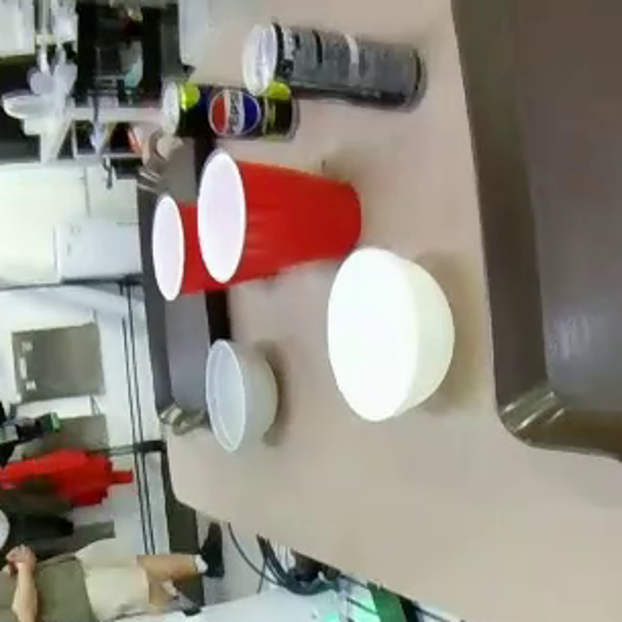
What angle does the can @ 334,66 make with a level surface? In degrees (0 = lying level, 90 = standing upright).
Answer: 86°
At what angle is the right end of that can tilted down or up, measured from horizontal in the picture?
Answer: Down by 10°
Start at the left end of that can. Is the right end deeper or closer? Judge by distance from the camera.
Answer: Deeper
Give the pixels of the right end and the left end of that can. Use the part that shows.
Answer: 423,84 and 244,52
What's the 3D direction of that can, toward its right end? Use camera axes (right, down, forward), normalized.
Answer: x=0.89, y=0.01, z=0.46
